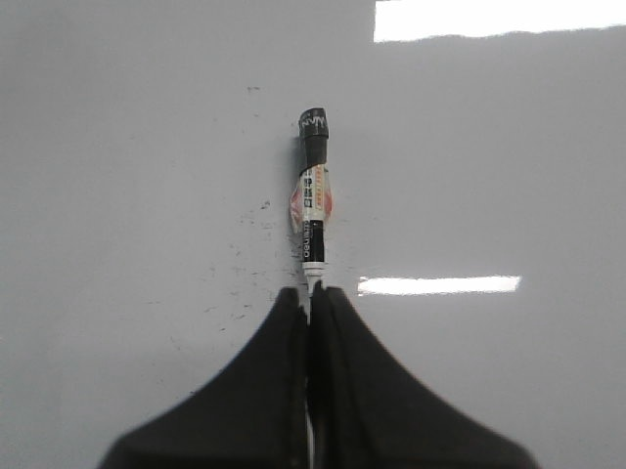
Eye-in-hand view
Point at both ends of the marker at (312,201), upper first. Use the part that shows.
(315,107) and (309,293)
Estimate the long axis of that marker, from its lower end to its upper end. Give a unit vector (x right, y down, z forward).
[0.03, -0.99, 0.13]
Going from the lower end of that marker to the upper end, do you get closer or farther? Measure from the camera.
farther
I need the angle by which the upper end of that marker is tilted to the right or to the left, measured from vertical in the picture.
2° right
